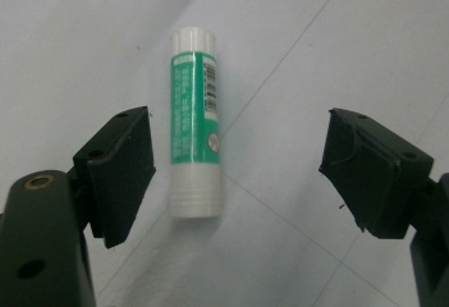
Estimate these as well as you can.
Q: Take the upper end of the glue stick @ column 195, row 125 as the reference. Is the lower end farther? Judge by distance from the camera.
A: No.
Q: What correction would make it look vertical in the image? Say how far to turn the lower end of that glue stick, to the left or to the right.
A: Turn it 2 deg to the left.
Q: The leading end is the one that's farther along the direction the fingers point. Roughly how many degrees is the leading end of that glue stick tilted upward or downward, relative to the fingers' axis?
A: 64 deg upward.
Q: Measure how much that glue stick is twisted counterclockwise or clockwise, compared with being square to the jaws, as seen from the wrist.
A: 3 deg counterclockwise.
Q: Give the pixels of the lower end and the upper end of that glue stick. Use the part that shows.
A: column 198, row 217 and column 192, row 27
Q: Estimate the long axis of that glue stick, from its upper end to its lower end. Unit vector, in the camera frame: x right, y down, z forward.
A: x=0.04, y=0.99, z=-0.15
